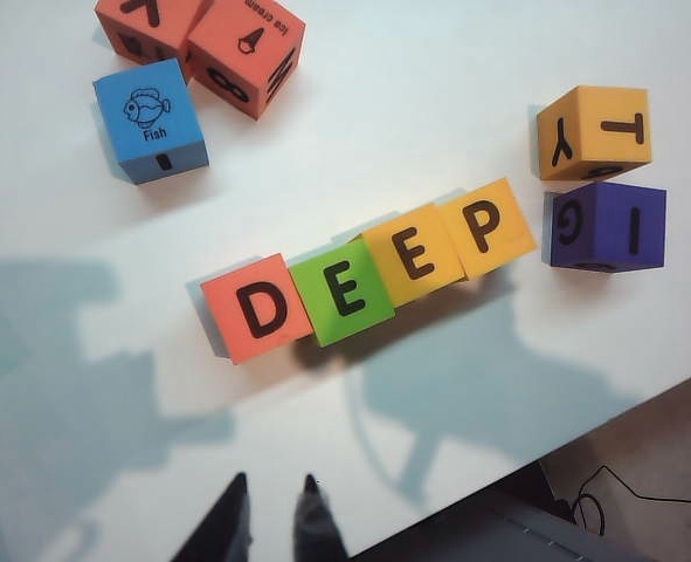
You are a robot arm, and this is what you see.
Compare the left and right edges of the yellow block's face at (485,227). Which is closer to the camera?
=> The left edge
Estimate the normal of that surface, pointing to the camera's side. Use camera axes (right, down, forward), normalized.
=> x=0.17, y=-0.08, z=-0.98
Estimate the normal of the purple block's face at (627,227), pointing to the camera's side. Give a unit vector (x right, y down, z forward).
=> x=0.18, y=-0.07, z=-0.98
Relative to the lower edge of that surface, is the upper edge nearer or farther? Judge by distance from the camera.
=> Farther
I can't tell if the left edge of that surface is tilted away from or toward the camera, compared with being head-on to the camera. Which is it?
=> Toward the camera
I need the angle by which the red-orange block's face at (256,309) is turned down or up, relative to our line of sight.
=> Up by 1°
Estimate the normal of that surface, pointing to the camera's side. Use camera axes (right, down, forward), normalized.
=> x=0.18, y=-0.06, z=-0.98
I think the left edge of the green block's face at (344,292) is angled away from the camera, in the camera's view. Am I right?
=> No
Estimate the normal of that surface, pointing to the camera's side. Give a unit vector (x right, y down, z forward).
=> x=0.20, y=-0.07, z=-0.98
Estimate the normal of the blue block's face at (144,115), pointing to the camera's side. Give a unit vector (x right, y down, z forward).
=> x=0.19, y=-0.05, z=-0.98
